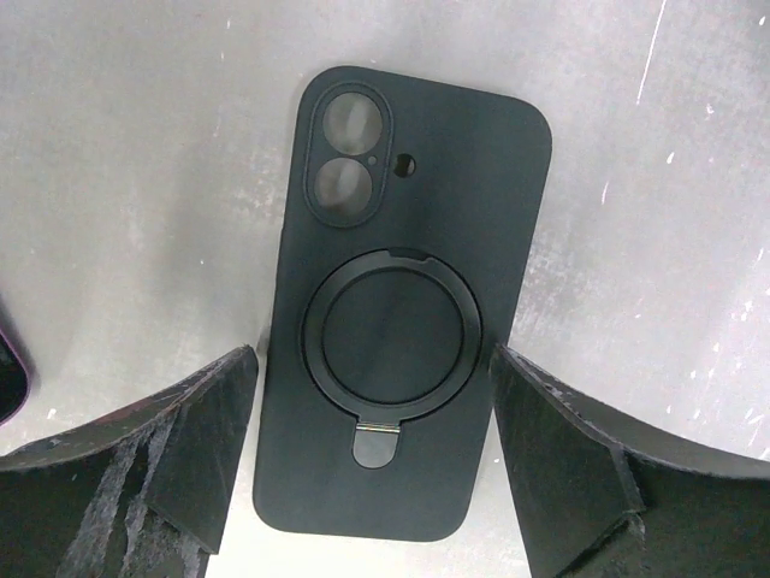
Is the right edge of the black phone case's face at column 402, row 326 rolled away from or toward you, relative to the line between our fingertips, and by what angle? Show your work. Normal (right, down, forward): x=0.09, y=0.22, z=-0.97
Line between the fingertips: x=1.00, y=0.01, z=0.01
Result: 4 degrees away
